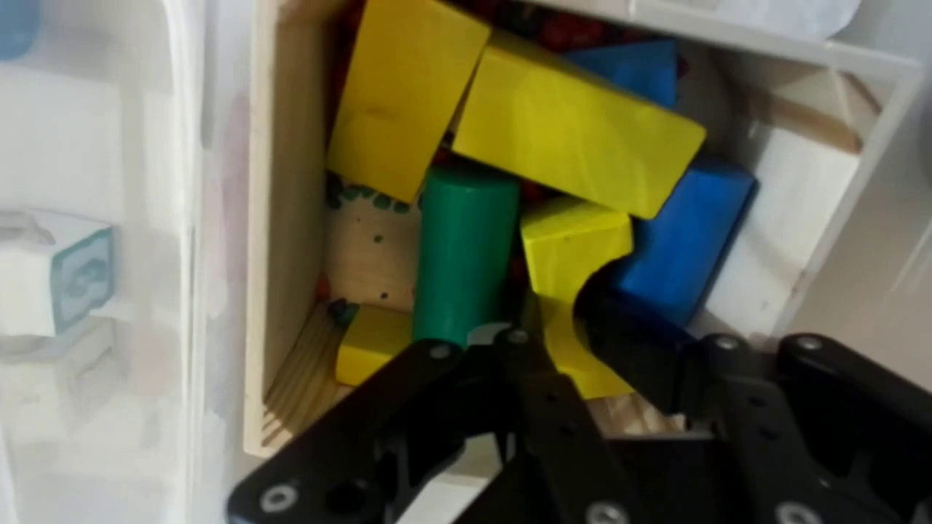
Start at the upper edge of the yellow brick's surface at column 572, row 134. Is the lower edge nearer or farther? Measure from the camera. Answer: Farther.
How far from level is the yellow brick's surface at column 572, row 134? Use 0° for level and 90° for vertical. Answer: 8°.
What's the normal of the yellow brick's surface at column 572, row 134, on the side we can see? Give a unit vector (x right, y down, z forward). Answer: (-0.11, 0.46, -0.88)
